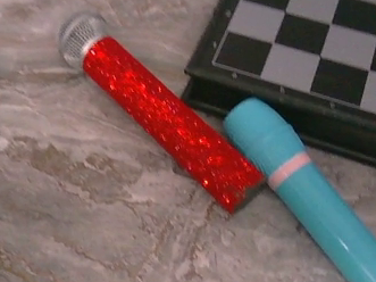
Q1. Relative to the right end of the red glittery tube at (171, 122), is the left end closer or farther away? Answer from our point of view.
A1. farther away

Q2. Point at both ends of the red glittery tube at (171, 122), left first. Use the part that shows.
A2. (91, 45) and (248, 197)

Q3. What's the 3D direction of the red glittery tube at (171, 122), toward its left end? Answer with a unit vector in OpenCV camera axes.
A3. (-0.69, -0.67, 0.29)

